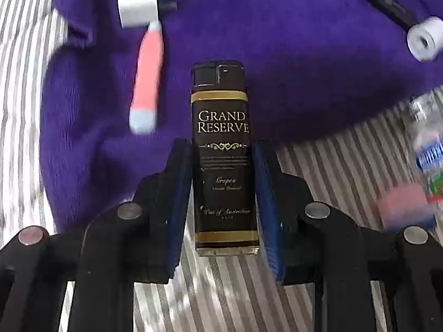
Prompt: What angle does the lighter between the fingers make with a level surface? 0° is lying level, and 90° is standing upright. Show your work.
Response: Ends: upper (x=218, y=60); lower (x=228, y=254)
Axis, lower to upper (right, down, forward): [-0.05, -0.98, 0.21]
Up: [0.06, -0.30, -0.95]
Result: 5 deg.

